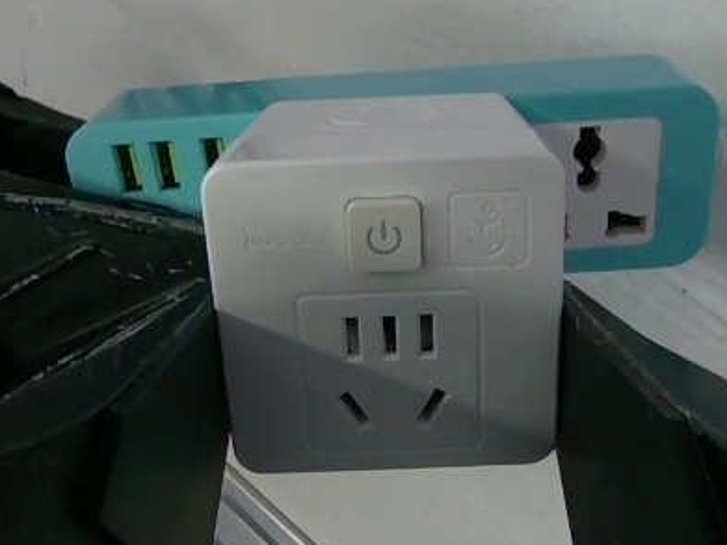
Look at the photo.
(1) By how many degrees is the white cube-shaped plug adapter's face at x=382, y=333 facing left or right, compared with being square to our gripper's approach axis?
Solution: right by 1°
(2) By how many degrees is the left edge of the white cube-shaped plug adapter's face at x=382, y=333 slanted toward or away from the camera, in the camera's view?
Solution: away by 1°
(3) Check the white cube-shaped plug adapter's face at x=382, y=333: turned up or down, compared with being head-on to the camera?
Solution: down
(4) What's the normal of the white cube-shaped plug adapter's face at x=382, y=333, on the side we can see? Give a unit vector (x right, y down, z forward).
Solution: x=-0.04, y=0.31, z=-0.95
